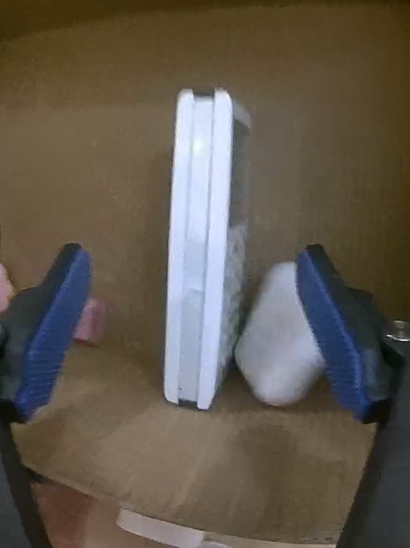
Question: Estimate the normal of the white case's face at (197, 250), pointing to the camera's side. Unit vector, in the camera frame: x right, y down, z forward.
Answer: (-0.26, 0.22, -0.94)

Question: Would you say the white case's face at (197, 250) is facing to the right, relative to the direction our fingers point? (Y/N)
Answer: N

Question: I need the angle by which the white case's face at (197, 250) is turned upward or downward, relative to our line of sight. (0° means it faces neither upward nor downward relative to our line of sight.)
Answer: down by 10°

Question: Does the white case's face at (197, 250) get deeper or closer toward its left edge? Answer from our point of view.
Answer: deeper

